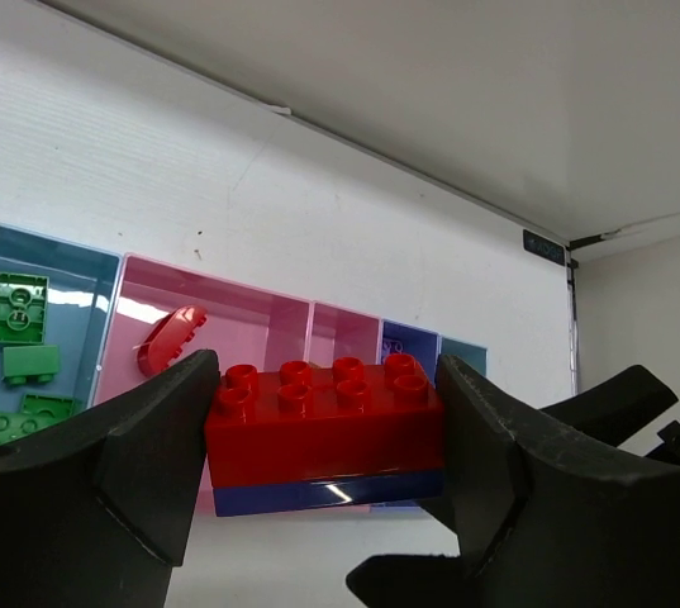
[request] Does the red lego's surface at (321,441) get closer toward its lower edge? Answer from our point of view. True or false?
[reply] false
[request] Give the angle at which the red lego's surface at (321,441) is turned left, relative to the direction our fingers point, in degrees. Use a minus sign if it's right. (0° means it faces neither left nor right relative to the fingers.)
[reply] -5
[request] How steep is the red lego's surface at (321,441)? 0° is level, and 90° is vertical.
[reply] 41°
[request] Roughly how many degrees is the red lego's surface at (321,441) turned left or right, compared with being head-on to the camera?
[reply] right by 2°
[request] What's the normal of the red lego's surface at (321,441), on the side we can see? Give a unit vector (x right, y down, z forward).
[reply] (0.06, 0.29, -0.95)
